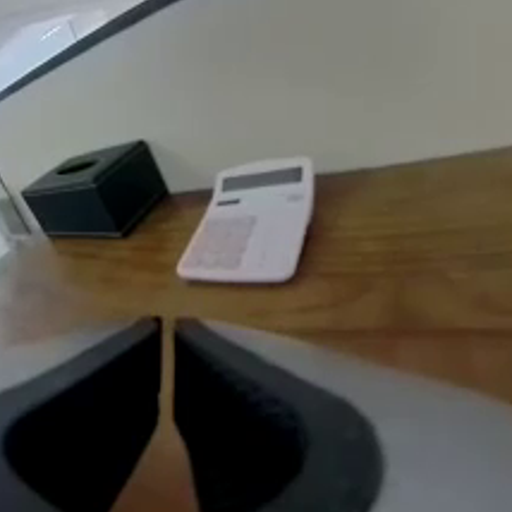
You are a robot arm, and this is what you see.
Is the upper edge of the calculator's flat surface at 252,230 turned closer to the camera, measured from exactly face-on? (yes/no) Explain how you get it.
Normal (right, down, forward): (-0.36, -0.60, -0.71)
Result: No.
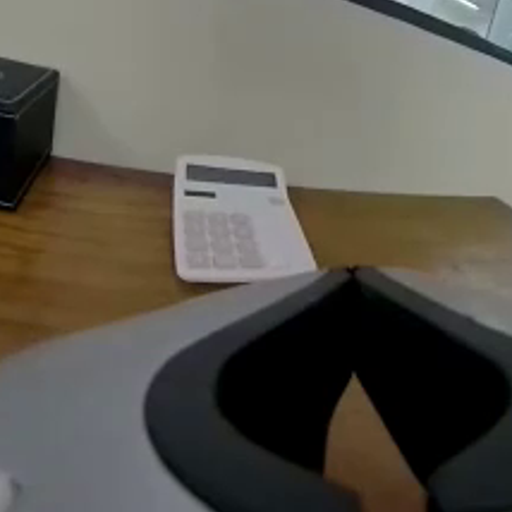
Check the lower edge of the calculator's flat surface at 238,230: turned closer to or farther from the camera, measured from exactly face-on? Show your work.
Normal (right, down, forward): (0.24, -0.63, -0.74)
Result: Closer to the camera.
